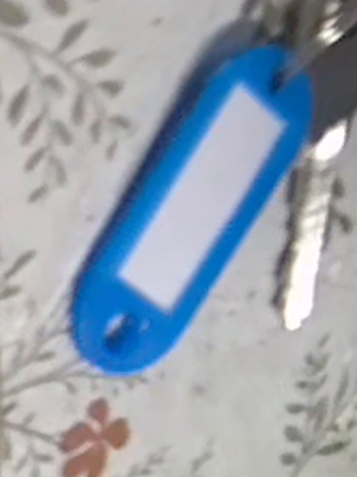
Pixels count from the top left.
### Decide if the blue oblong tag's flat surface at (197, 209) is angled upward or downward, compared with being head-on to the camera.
downward

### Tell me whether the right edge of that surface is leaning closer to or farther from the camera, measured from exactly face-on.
farther from the camera

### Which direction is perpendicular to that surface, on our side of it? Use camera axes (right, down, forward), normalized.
x=0.73, y=0.31, z=-0.60

